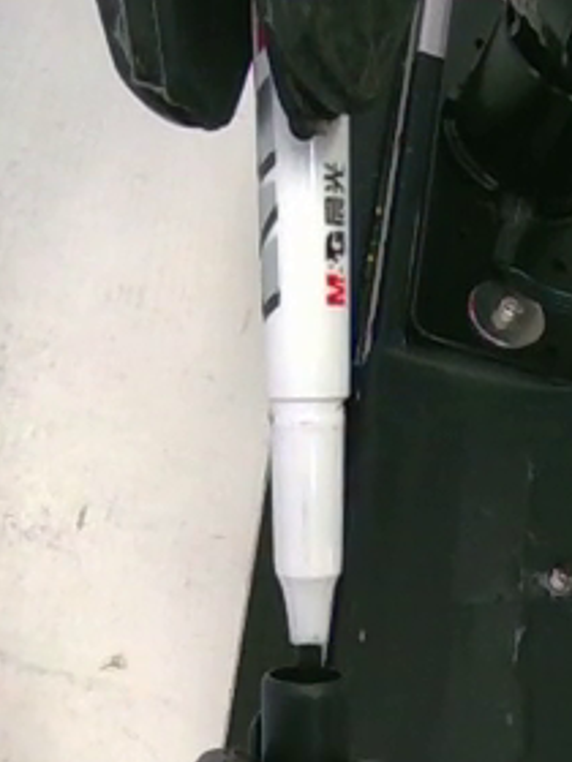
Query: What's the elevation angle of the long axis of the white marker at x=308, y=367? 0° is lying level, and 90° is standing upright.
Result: 36°
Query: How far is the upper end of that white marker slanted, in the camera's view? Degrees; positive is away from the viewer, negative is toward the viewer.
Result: -3
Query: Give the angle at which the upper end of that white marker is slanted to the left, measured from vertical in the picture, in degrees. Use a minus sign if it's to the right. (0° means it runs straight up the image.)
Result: 1
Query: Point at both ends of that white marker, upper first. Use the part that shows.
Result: x=305, y=52 and x=311, y=652
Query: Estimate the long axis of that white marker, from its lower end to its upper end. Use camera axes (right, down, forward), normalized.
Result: x=-0.01, y=-1.00, z=-0.07
